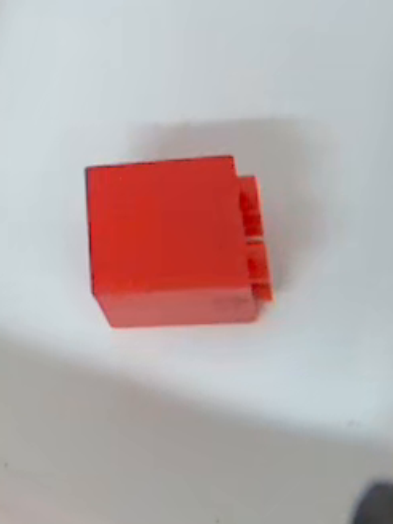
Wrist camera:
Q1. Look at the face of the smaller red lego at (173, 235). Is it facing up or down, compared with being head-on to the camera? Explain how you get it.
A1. Normal (right, down, forward): (-0.11, -0.29, -0.95)
Result: up

